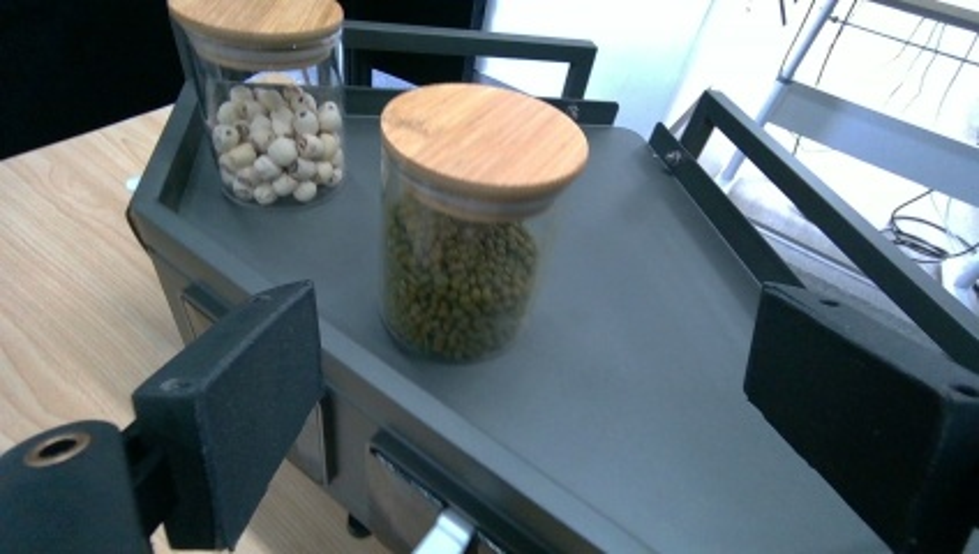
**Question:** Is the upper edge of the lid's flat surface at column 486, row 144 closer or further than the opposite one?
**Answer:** Further.

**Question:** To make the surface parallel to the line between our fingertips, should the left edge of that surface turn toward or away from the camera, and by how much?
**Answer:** Turn it away from the camera by 8 deg.

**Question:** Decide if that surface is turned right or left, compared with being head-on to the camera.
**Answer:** Right.

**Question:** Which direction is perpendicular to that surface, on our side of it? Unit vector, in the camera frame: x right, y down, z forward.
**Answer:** x=0.15, y=-0.71, z=-0.69

